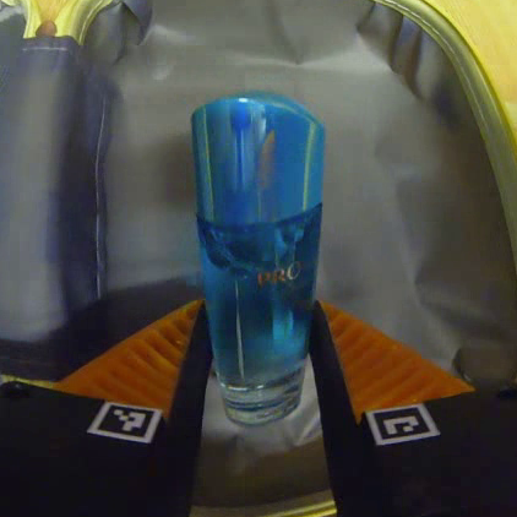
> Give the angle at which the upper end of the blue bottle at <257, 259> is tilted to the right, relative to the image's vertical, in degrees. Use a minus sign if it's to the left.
-1
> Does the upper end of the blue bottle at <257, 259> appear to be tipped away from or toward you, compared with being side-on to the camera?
toward me
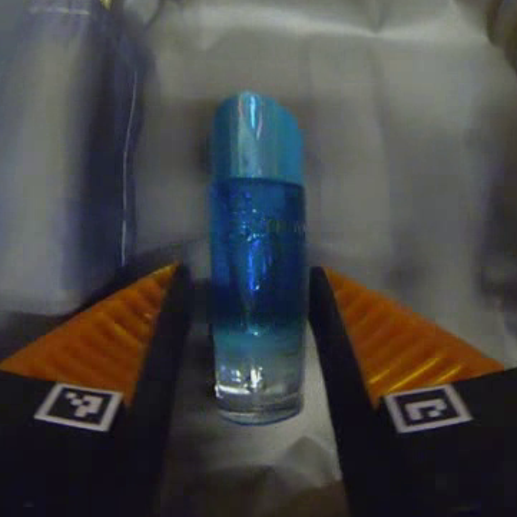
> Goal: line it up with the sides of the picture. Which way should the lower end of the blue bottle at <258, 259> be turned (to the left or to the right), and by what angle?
turn it 1 degree to the right
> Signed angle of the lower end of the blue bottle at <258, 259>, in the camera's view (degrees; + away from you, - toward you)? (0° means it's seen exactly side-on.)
0
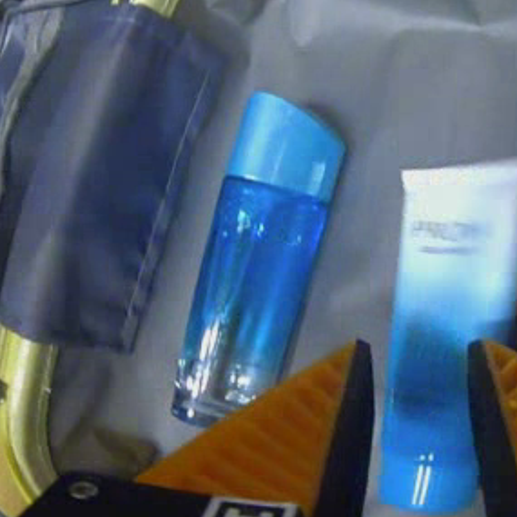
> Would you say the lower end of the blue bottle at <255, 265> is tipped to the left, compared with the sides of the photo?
yes
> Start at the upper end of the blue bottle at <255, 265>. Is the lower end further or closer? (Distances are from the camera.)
further
